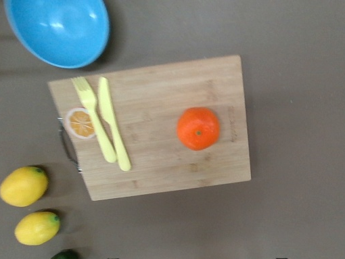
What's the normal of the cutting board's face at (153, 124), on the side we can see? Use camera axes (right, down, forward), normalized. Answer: x=-0.11, y=0.28, z=-0.95
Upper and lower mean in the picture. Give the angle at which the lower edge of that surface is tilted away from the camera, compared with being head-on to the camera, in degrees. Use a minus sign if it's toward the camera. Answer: 15
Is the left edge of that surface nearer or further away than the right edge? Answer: Further away
